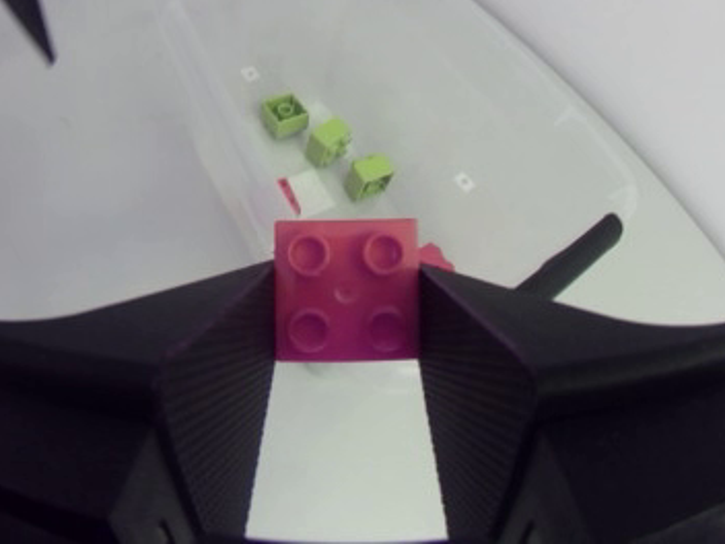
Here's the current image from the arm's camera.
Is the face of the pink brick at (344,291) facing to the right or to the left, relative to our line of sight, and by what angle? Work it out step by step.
Normal (right, down, forward): (0.03, 0.11, -0.99)
Result: 0 degrees
